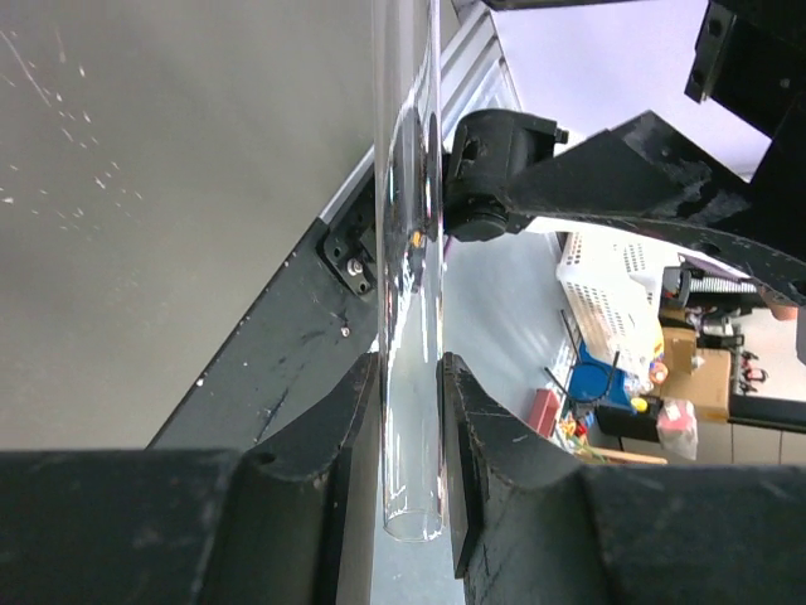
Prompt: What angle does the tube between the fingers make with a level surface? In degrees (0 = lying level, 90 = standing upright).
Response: 0°

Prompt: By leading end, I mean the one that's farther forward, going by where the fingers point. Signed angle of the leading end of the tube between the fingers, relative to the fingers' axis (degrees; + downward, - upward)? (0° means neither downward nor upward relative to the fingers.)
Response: -41

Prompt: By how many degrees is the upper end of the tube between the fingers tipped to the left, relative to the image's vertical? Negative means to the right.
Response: 0

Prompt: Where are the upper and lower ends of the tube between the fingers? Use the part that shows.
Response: (407, 0) and (411, 541)

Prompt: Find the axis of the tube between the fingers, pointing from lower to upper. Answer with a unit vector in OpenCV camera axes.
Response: (-0.01, -1.00, -0.02)

